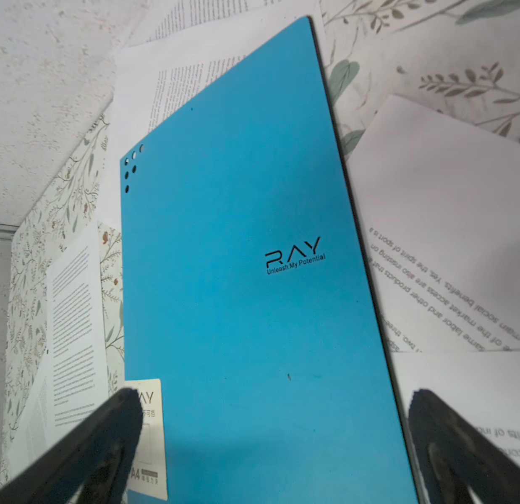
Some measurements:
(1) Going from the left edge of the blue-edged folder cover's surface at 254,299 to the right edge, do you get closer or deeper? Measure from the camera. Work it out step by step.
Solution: Normal (right, down, forward): [-0.58, -0.11, -0.81]
Result: Closer.
